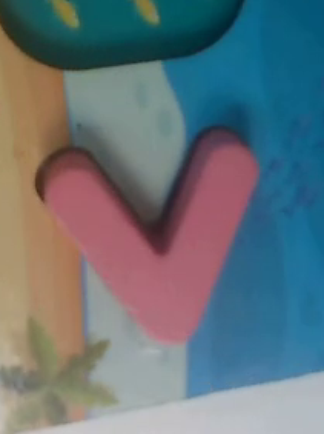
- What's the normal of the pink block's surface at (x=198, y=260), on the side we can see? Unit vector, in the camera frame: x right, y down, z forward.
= (0.17, 0.30, -0.94)
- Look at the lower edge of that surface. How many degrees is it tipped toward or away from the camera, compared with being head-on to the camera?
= 21° away from the camera.
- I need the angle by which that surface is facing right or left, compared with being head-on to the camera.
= 13° right.
